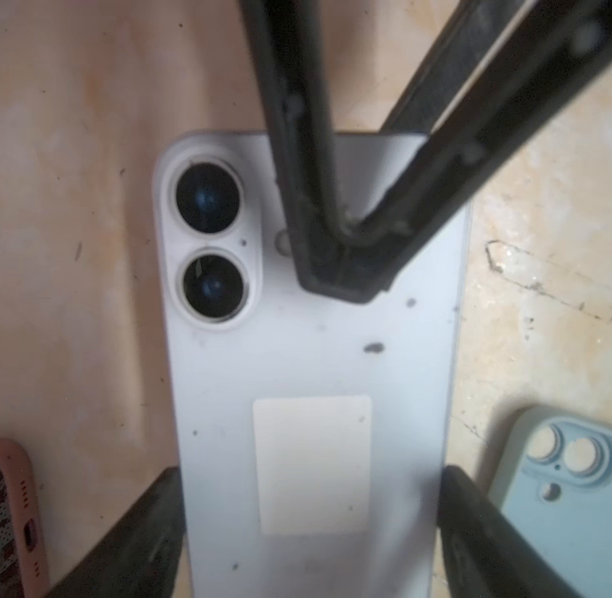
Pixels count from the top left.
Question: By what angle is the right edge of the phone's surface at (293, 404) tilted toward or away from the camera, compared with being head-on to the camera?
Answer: toward the camera by 3 degrees

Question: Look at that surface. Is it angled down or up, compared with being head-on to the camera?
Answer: down

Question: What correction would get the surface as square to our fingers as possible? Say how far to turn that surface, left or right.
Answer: 0 degrees

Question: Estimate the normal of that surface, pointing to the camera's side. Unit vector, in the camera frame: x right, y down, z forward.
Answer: x=0.00, y=0.25, z=-0.97

